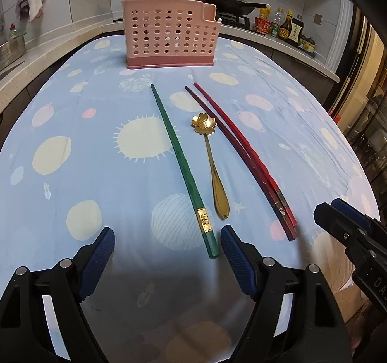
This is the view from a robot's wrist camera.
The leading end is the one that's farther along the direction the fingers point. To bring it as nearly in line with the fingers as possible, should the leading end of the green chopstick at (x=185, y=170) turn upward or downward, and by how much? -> Turn it 44° down.
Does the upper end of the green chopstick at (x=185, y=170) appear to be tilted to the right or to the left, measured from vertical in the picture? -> Left.
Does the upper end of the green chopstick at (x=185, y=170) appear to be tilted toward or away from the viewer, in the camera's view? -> Away.
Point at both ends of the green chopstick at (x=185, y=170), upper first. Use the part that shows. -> (x=151, y=83) and (x=215, y=258)
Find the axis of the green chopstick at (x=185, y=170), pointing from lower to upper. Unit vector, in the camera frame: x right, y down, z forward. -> [-0.31, -0.83, 0.45]
